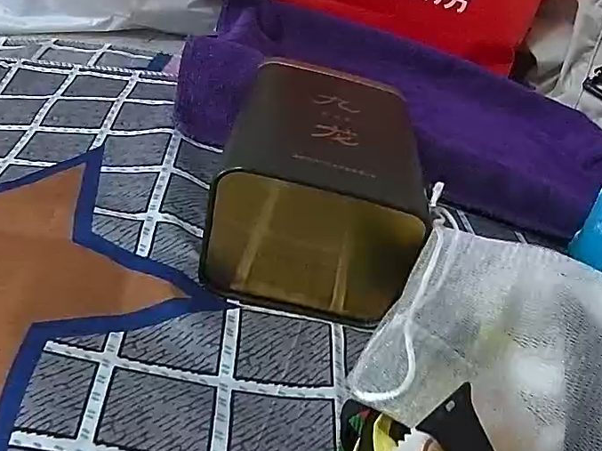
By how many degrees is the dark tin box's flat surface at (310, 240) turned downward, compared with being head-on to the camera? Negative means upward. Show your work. Normal (right, down, forward): [-0.08, 0.60, -0.80]
Result: 39
